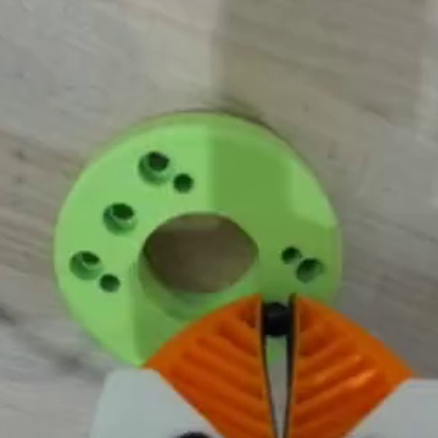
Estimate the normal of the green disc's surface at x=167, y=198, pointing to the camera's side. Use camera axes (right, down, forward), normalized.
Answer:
[0.01, 0.36, -0.93]
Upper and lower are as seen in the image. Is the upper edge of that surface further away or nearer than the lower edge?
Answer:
nearer
